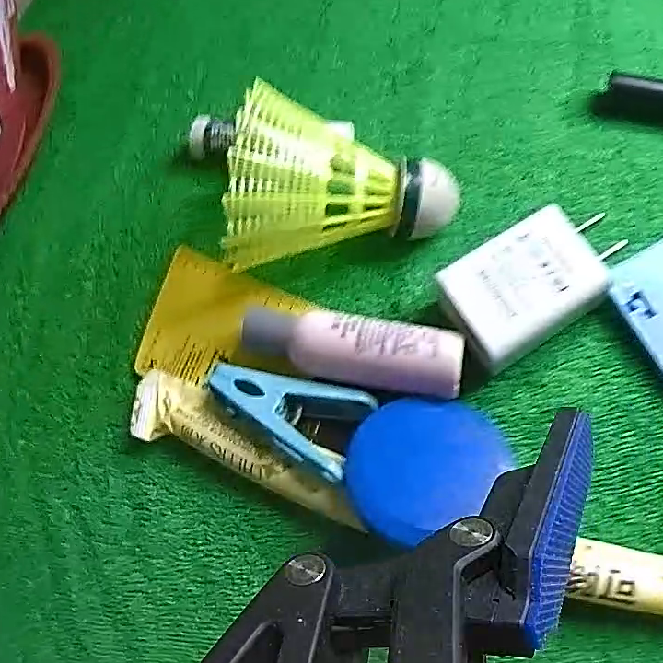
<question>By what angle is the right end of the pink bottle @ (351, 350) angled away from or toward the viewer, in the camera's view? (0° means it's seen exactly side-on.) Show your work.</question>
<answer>Ends: right (463, 370); left (241, 327)
Axis, left to right (right, down, forward): [0.94, 0.16, -0.29]
Result: 15 deg toward the viewer</answer>
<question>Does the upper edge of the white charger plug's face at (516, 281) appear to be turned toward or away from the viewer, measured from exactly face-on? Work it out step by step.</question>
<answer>Normal (right, down, forward): [-0.22, -0.30, -0.93]
Result: away from the viewer</answer>
